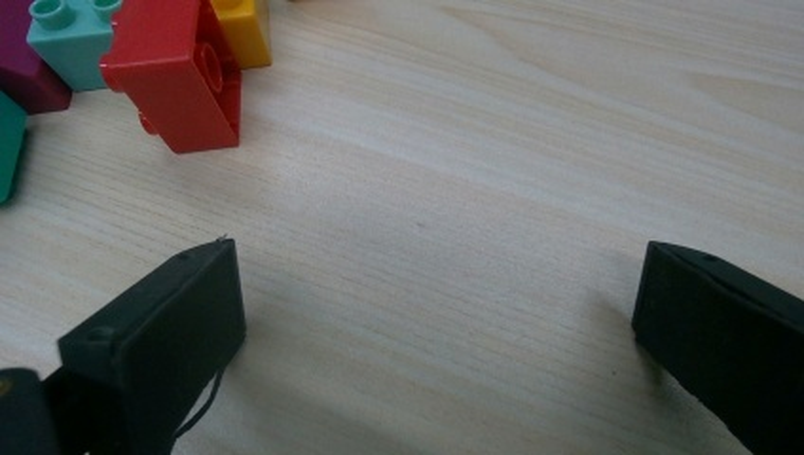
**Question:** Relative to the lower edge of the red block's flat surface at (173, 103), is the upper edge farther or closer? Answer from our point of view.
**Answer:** closer

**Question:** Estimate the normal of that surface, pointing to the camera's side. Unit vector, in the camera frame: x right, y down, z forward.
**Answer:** [0.20, 0.87, -0.45]

